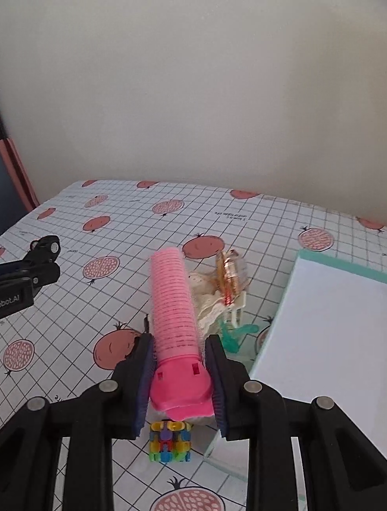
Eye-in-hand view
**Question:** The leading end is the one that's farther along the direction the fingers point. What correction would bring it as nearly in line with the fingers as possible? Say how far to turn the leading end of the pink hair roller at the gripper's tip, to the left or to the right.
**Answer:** turn it 5° right

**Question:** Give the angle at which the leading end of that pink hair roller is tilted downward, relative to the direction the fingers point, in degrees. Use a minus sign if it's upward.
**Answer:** -25

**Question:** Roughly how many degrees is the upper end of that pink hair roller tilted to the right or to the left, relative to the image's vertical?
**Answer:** 6° left

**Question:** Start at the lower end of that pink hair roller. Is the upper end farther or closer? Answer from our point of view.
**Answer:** farther

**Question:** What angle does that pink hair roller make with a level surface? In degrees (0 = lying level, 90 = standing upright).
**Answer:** 3°

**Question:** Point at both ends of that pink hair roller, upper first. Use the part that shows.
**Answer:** column 167, row 247 and column 185, row 420

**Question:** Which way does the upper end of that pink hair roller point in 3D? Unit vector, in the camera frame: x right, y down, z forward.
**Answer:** x=-0.14, y=-0.57, z=0.81

